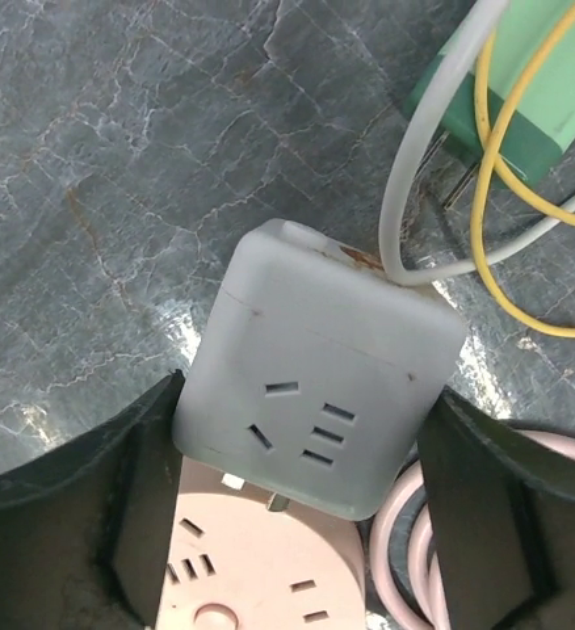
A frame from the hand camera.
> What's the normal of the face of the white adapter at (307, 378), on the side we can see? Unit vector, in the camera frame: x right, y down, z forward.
(-0.05, 0.25, -0.97)
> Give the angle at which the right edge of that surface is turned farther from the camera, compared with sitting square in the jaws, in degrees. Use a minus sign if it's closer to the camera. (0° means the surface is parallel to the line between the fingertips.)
-1
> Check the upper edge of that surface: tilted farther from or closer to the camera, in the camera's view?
closer
